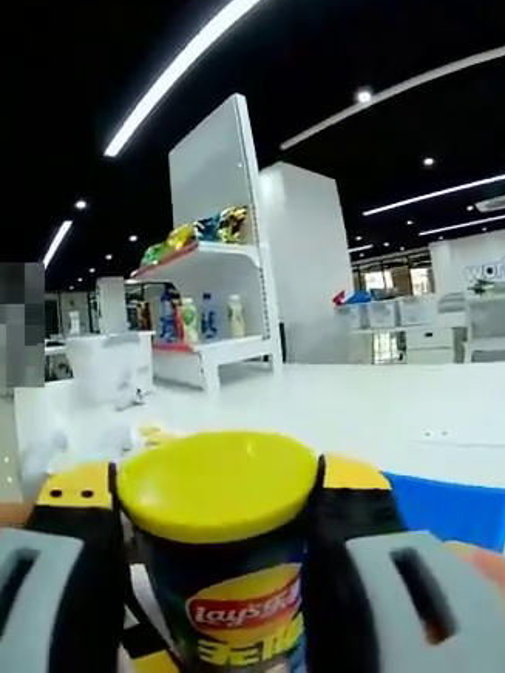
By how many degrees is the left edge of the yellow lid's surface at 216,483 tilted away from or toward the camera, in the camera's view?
1 degree away from the camera
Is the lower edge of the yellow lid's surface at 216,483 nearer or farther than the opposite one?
Nearer
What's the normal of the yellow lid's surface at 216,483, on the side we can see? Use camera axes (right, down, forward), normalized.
(0.01, -0.97, -0.26)
